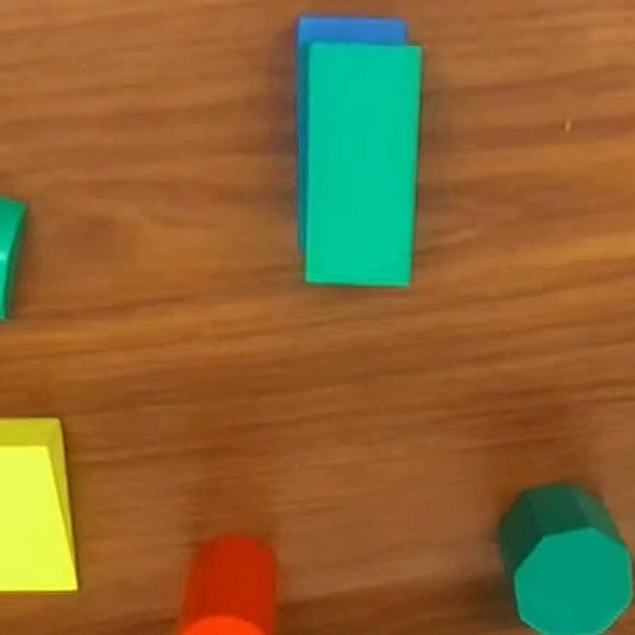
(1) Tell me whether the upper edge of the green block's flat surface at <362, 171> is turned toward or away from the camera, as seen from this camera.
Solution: Toward.
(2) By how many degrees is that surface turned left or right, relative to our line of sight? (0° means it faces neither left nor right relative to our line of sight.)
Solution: Right by 2 degrees.
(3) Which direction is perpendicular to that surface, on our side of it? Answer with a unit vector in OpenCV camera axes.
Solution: x=0.01, y=0.27, z=-0.96
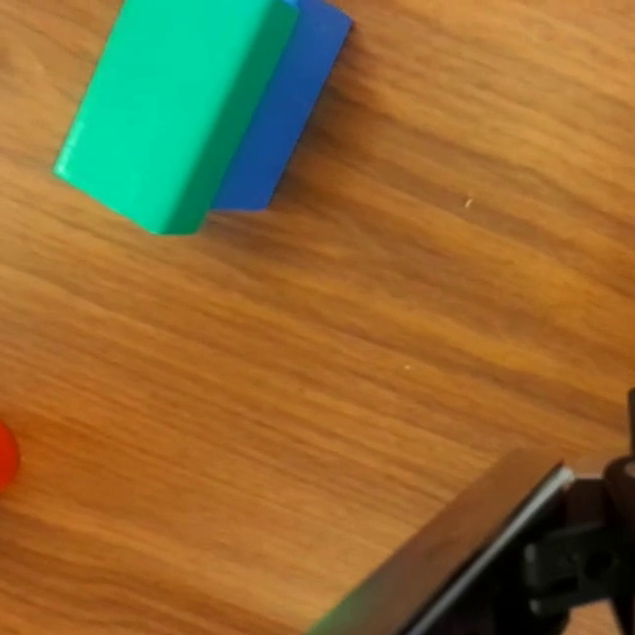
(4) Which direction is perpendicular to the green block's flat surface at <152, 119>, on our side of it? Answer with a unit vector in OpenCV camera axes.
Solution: x=-0.43, y=0.14, z=-0.89
